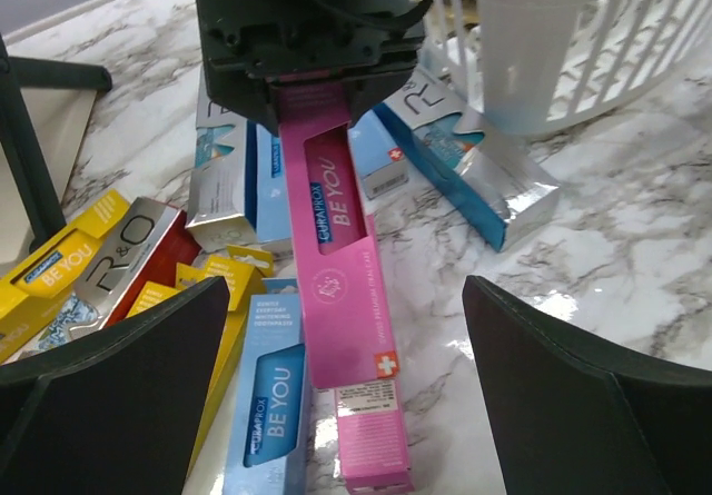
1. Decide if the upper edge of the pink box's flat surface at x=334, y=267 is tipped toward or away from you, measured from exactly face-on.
Away from me
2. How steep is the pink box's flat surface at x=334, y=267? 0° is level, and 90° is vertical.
13 degrees
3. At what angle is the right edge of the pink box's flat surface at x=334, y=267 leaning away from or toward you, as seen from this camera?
3 degrees toward me
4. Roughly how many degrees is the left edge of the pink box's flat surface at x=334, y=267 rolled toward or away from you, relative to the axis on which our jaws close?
0 degrees
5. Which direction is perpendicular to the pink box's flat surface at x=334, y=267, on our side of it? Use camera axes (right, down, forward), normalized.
[0.00, -0.33, -0.94]
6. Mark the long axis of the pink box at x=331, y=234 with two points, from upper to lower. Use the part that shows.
x=304, y=85 and x=359, y=383
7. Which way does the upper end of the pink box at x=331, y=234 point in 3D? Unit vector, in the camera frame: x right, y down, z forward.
[-0.19, -0.91, 0.37]
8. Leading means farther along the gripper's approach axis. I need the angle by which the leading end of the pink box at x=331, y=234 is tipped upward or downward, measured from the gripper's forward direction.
16 degrees upward
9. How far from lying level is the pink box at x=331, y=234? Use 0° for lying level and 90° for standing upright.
7 degrees
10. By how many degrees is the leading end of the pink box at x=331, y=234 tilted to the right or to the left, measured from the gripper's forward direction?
11 degrees to the left
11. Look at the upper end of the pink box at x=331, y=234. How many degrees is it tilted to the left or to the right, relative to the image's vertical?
10 degrees to the left
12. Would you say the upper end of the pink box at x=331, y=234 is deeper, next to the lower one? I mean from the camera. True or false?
True
